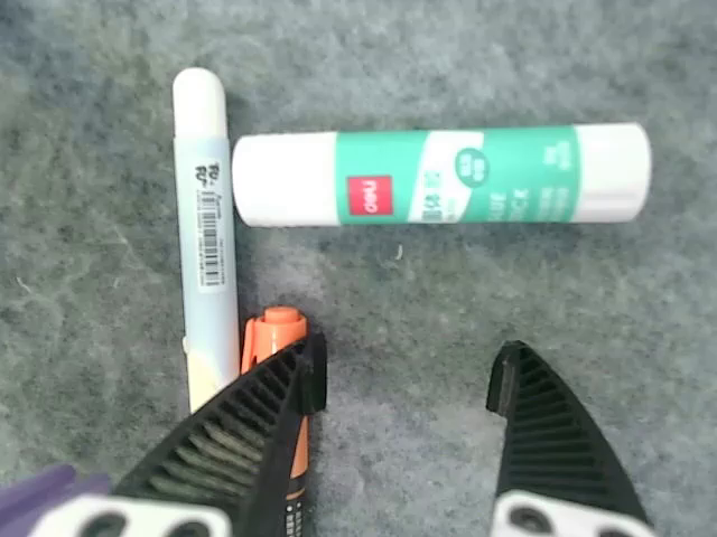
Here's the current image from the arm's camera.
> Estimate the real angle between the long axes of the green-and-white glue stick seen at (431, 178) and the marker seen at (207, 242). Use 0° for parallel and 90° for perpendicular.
89 degrees.
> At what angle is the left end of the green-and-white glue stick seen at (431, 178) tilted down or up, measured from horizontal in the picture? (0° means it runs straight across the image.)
Down by 1 degree.
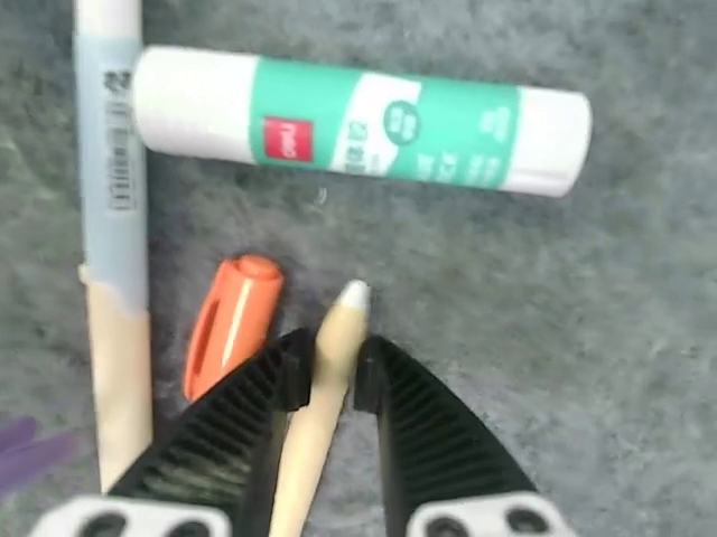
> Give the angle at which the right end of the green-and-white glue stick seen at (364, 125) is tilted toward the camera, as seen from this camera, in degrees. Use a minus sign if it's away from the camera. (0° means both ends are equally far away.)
3
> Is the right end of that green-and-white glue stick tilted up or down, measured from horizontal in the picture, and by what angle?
Down by 7 degrees.
